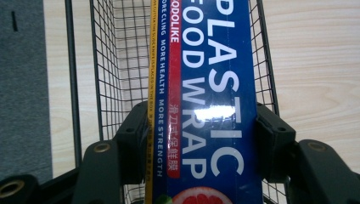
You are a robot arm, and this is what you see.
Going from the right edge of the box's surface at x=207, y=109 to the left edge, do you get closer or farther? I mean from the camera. closer
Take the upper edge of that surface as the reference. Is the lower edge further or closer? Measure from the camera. closer
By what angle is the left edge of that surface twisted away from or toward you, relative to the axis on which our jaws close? toward me by 7 degrees
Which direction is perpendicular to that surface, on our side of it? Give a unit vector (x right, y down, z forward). (0.12, -0.20, -0.97)
